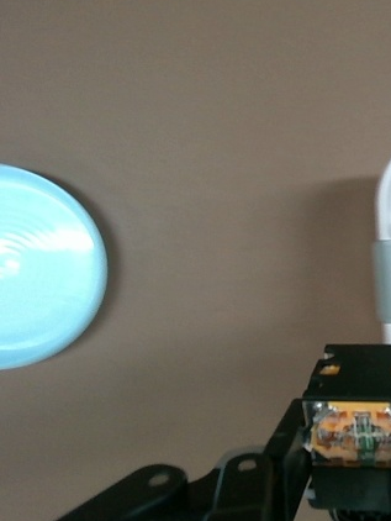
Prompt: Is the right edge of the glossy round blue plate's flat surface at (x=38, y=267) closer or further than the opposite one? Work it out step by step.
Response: Normal (right, down, forward): x=-0.21, y=0.05, z=-0.98
Result: closer

